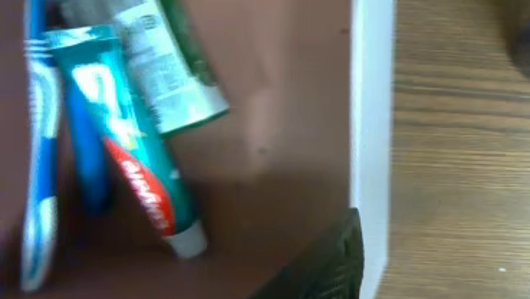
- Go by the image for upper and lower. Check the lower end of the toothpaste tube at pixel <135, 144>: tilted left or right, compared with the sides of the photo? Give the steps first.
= Ends: lower <197, 254>; upper <68, 26>
Result: right
